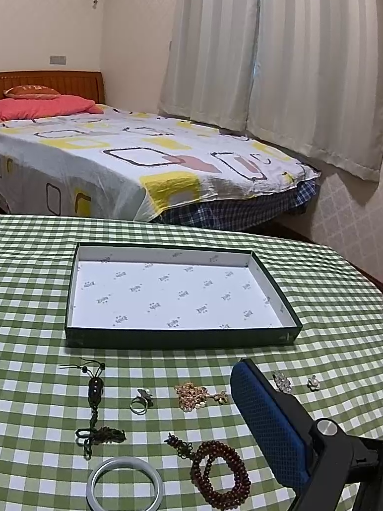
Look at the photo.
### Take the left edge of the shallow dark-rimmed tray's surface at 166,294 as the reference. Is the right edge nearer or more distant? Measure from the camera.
more distant

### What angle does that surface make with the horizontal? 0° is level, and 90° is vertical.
0 degrees

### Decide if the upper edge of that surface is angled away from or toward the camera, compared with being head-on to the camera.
away from the camera

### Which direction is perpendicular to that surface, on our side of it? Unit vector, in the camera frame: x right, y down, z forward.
x=0.19, y=-0.85, z=-0.49

